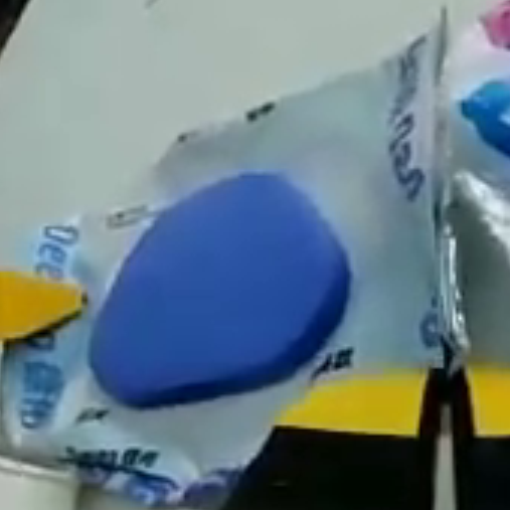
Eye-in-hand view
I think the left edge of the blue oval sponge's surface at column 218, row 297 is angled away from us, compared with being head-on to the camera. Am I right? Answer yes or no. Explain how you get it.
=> Normal (right, down, forward): (-0.70, -0.36, -0.62)
Result: Yes.
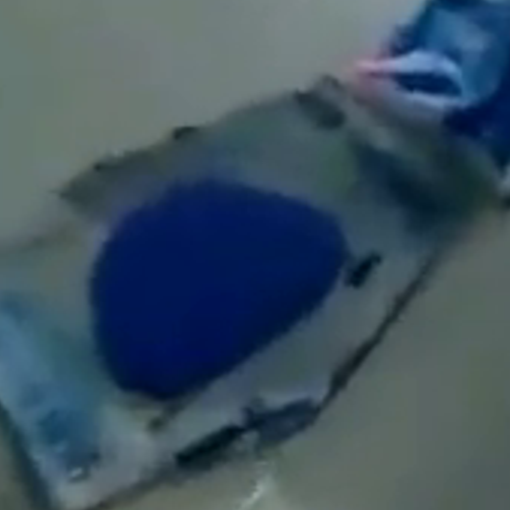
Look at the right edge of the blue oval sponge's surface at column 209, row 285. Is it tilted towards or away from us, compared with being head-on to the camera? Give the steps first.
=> Normal (right, down, forward): (0.22, -0.37, -0.90)
Result: Away.
